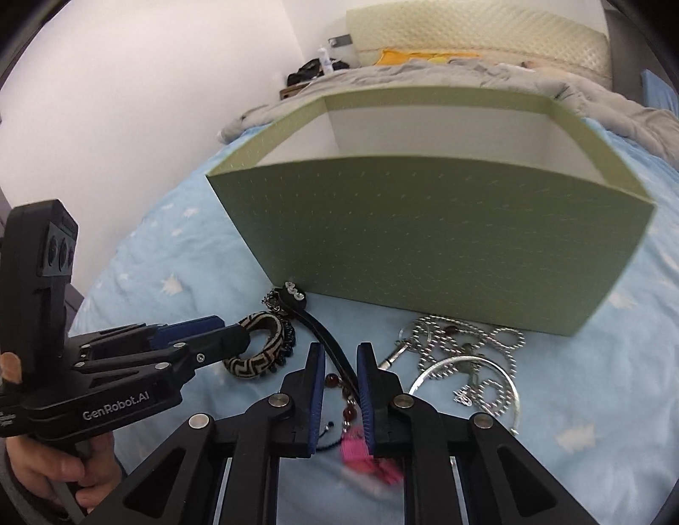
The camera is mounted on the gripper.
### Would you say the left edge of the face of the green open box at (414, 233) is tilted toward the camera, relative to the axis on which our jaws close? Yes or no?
no

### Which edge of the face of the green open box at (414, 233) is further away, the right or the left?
left

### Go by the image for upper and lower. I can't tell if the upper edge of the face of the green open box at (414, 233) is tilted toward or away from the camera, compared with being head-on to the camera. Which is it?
toward

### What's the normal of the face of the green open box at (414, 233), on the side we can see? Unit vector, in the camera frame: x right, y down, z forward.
x=-0.36, y=0.74, z=-0.57

